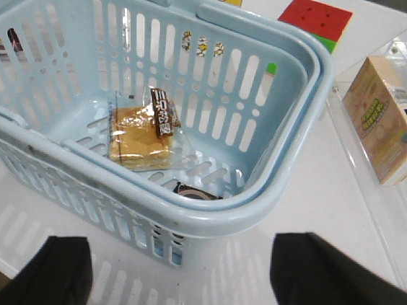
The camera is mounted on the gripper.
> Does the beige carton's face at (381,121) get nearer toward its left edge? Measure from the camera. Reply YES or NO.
NO
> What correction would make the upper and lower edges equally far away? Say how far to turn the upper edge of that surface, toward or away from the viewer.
Turn it 4 deg toward the viewer.
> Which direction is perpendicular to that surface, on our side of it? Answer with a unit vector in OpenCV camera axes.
x=-0.99, y=0.00, z=-0.15
